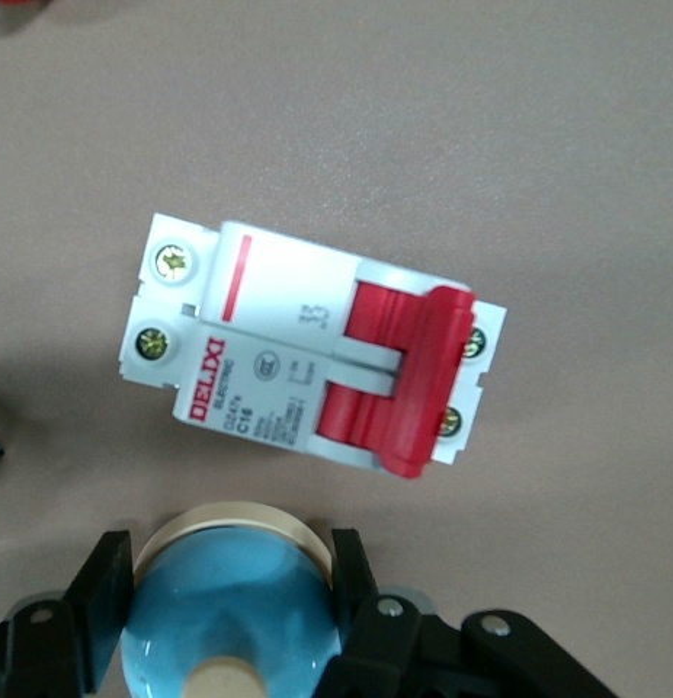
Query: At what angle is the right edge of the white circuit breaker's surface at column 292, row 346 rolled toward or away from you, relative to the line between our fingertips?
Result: Toward by 6°.
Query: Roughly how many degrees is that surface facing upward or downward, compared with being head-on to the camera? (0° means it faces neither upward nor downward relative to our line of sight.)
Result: Down by 7°.
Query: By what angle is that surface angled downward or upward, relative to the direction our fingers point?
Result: Down by 1°.
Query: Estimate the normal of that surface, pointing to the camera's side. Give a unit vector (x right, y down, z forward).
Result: (0.03, 0.13, -0.99)
